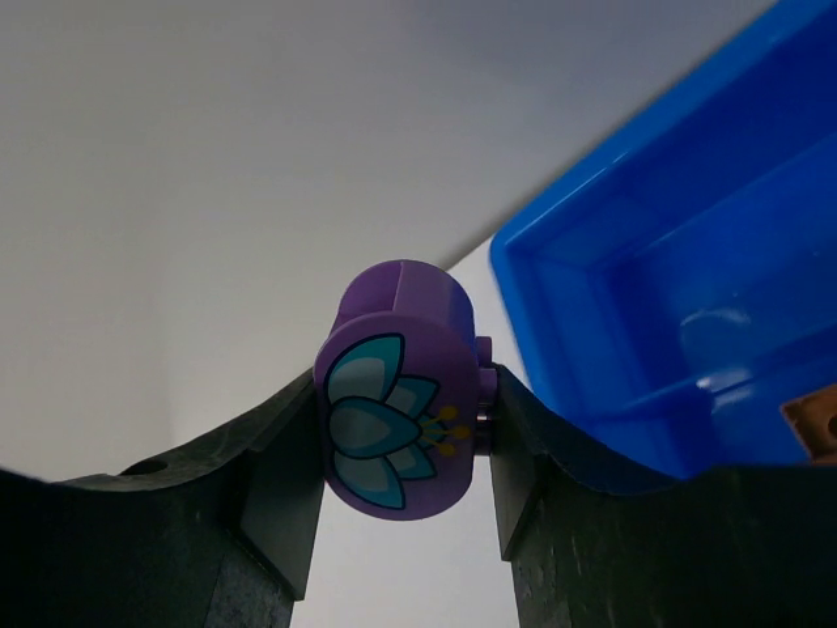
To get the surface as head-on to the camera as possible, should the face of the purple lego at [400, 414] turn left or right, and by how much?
Turn it 4 deg right.

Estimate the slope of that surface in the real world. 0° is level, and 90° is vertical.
57 deg.

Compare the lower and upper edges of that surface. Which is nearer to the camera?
Upper.

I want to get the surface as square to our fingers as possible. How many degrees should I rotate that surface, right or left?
0 deg.

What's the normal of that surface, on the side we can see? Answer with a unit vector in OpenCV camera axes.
x=-0.02, y=0.41, z=-0.91

